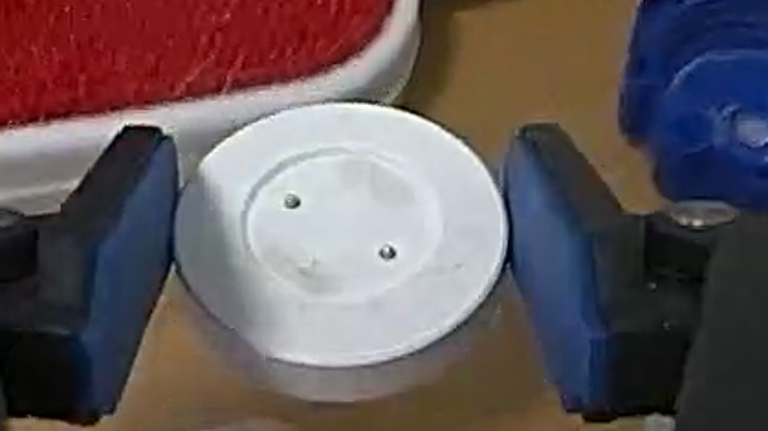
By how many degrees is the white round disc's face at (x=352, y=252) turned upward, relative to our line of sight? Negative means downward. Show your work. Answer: Normal (right, down, forward): [0.07, -0.49, -0.87]
Result: 28
